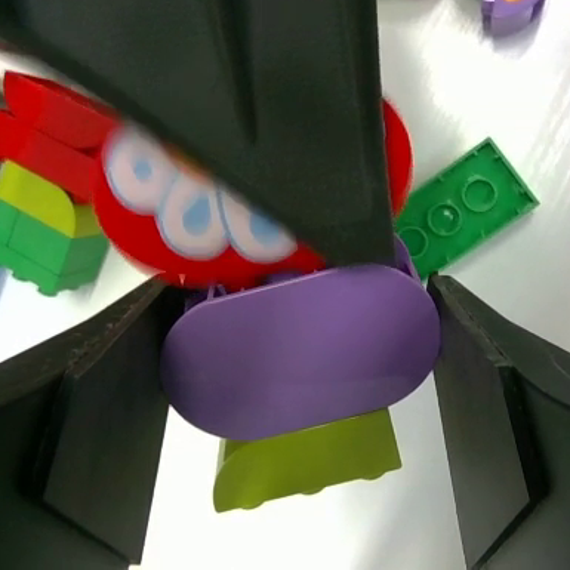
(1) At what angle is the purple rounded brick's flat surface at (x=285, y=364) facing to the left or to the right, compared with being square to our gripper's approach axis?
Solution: Right by 4°.
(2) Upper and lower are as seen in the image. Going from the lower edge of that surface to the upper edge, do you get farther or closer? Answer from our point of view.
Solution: Closer.
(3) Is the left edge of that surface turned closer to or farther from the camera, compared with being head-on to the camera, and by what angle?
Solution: Farther by 1°.
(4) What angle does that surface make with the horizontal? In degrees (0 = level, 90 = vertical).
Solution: 23°.
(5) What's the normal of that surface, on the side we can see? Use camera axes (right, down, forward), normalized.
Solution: x=-0.02, y=0.42, z=-0.91
